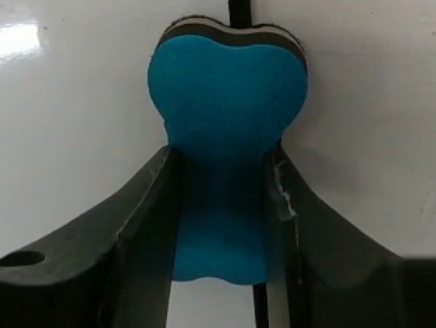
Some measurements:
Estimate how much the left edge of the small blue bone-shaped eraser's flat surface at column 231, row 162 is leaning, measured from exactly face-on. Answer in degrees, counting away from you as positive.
5
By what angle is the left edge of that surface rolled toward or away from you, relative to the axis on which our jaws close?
Away by 3 degrees.
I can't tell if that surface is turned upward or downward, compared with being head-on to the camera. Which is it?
Down.
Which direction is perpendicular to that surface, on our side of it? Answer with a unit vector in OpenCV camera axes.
[-0.09, 0.52, -0.85]
